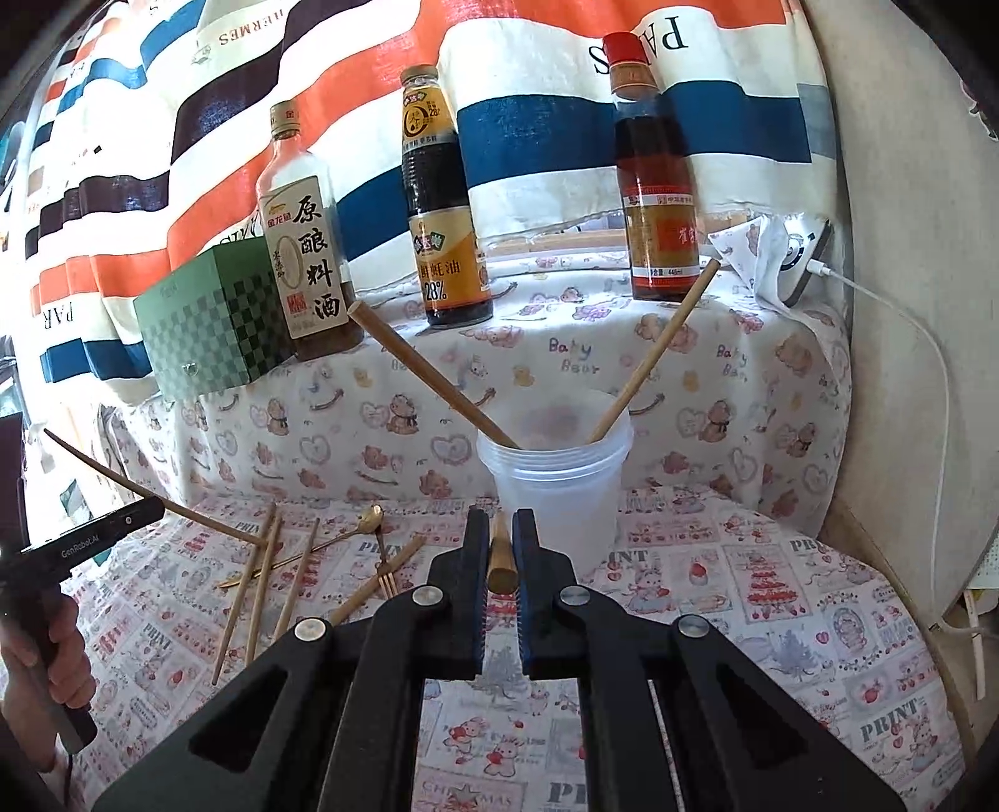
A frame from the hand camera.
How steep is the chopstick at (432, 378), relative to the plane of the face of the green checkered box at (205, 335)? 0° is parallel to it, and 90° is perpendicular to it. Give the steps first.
Ends: right (514, 450); left (351, 305)
Axis, left to right (right, down, forward): x=0.50, y=0.50, z=0.70
Other normal: x=-0.11, y=0.46, z=-0.88
Result: 26°.

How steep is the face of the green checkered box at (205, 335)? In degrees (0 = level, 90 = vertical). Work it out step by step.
Normal (right, down, forward): x=-0.11, y=0.46, z=-0.88
Up: x=-0.14, y=-0.92, z=-0.37
Result: 86°.

